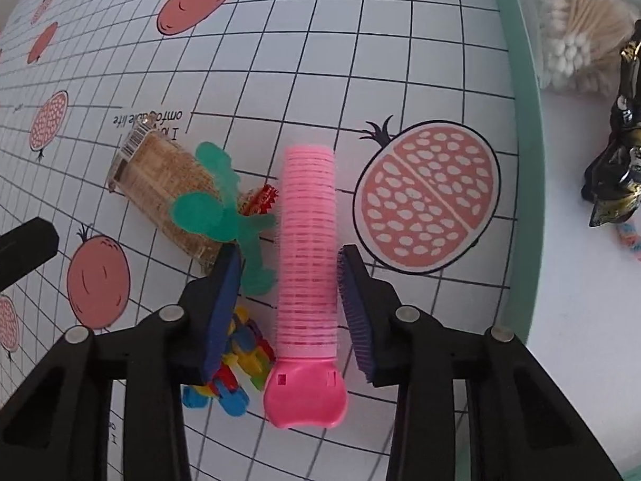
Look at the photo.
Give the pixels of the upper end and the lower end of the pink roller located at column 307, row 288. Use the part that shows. column 309, row 145 and column 302, row 428
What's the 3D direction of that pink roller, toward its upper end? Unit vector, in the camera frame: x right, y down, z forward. [0.00, -0.97, 0.24]
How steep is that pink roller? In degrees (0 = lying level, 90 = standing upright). 9 degrees.
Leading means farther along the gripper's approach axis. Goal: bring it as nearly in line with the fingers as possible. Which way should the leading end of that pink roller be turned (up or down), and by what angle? Turn it 49 degrees down.
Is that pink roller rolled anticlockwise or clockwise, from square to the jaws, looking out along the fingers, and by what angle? 3 degrees clockwise.
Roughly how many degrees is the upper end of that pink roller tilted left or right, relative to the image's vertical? 2 degrees right.
